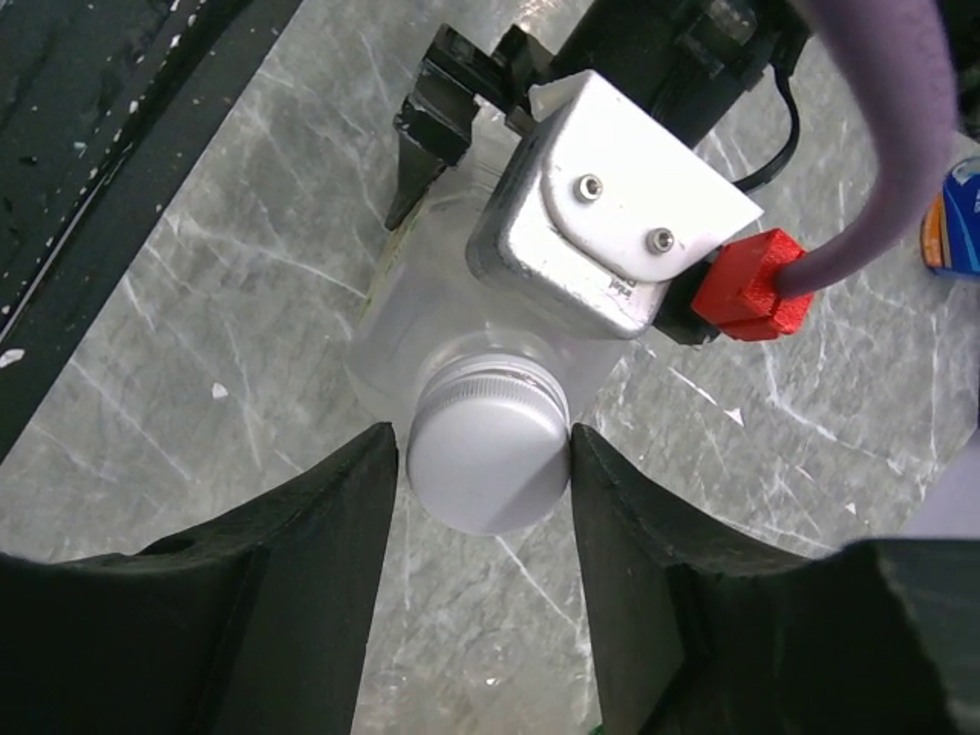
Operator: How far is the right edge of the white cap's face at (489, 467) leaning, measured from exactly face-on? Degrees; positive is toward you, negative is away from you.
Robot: 0
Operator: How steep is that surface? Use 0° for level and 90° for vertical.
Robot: 19 degrees
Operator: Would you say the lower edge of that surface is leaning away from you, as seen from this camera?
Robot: yes
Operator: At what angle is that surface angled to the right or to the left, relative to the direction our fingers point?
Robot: 2 degrees to the right
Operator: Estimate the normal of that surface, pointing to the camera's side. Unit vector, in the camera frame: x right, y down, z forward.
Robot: (0.01, 0.37, -0.93)
